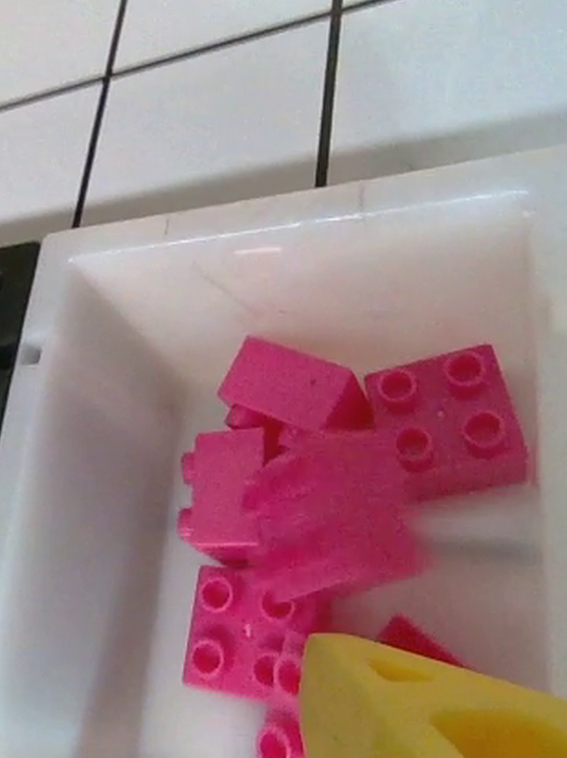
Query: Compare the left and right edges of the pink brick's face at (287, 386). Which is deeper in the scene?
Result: left
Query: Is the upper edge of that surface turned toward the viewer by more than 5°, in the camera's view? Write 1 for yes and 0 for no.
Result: 0
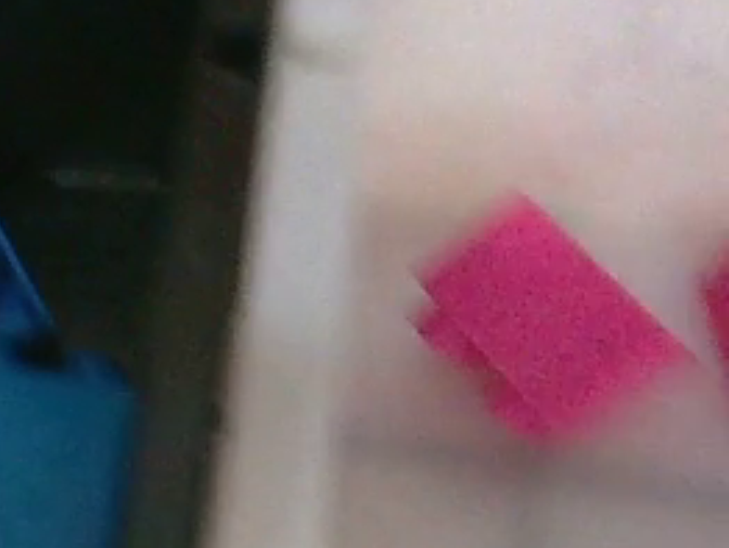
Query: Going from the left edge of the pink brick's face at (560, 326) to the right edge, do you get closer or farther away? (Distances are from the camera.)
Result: farther away
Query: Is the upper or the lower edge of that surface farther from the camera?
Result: upper
